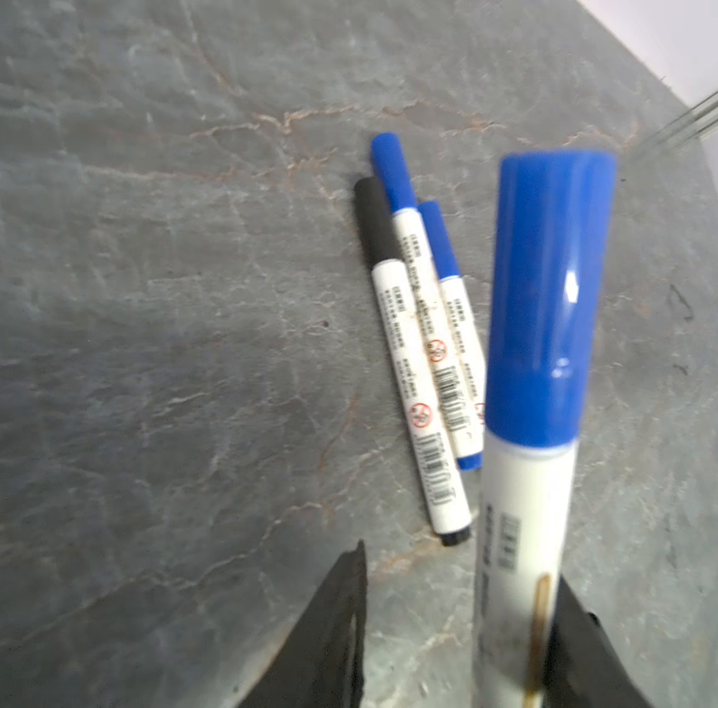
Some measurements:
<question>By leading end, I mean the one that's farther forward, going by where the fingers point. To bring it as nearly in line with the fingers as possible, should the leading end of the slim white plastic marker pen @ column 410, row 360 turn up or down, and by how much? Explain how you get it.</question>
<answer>Ends: upper column 364, row 178; lower column 457, row 543
Axis, lower to upper (right, down, forward): x=-0.24, y=-0.96, z=0.17
Fingers: x=0.15, y=-0.46, z=0.87
Result: Turn it down by 55°</answer>
